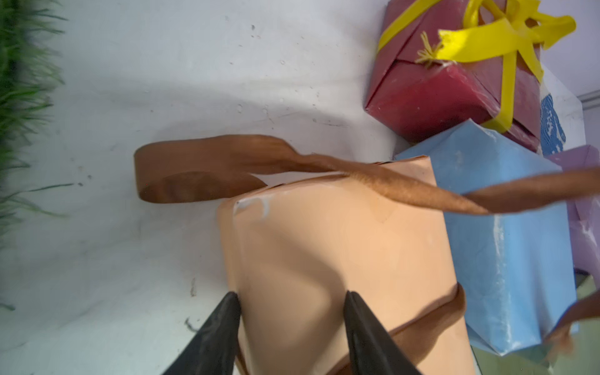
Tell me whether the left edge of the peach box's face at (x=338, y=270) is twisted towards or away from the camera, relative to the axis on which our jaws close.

Towards.

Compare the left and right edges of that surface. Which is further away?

Right.

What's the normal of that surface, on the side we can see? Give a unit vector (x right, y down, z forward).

(0.45, -0.11, -0.89)

